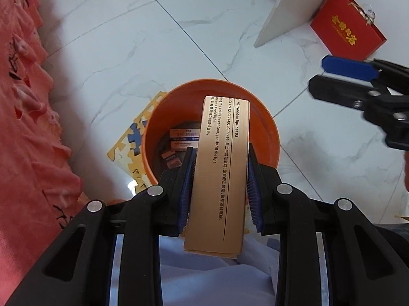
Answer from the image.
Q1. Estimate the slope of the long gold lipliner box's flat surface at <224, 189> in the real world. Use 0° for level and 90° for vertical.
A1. 12°

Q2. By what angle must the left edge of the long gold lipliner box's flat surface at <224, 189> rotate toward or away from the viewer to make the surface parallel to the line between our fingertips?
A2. turn it away from the viewer by 1°

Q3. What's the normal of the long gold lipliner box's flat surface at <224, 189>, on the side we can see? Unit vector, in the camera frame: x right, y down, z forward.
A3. [-0.02, -0.31, -0.95]

